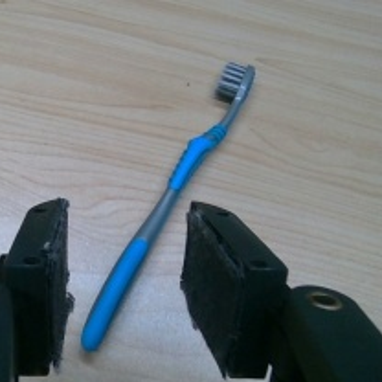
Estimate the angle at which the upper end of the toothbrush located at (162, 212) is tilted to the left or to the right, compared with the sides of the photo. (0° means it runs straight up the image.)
to the right by 33°
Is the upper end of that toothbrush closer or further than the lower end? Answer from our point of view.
further
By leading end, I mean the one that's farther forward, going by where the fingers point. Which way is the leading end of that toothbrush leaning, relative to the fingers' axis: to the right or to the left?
to the right
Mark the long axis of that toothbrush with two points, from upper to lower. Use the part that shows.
(254, 67) and (77, 345)
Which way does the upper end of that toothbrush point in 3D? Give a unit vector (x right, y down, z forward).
[0.40, -0.67, 0.62]
